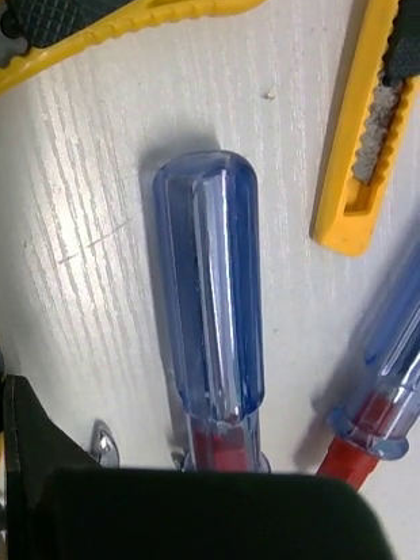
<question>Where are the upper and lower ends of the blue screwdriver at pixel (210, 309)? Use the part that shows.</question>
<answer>(200, 151) and (220, 469)</answer>
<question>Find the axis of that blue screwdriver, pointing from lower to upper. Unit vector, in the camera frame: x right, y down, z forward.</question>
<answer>x=-0.06, y=-0.89, z=-0.46</answer>
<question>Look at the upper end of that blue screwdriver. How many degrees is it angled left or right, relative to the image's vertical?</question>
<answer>4° left</answer>
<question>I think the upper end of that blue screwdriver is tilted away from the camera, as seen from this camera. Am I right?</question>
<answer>no</answer>
